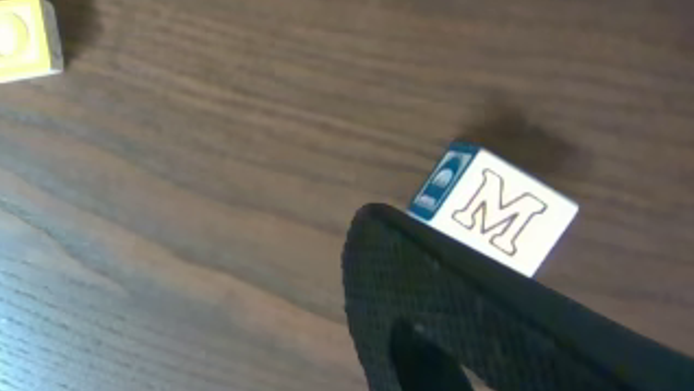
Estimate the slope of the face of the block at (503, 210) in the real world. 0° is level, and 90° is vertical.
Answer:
1°
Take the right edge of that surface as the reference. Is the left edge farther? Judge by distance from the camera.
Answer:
nope
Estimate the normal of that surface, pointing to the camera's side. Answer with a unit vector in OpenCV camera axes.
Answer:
[0.17, 0.12, -0.98]
